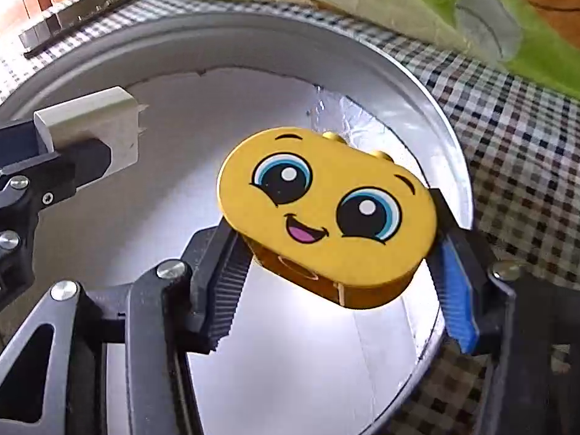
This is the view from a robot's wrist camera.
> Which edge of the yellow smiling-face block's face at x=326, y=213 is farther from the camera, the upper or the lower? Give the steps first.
Normal (right, down, forward): x=-0.13, y=-0.41, z=-0.90
Result: upper
